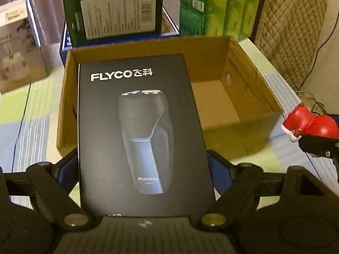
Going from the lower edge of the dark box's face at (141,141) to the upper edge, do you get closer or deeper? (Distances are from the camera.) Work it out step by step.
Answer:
Normal (right, down, forward): [0.12, -0.37, -0.92]
Result: deeper
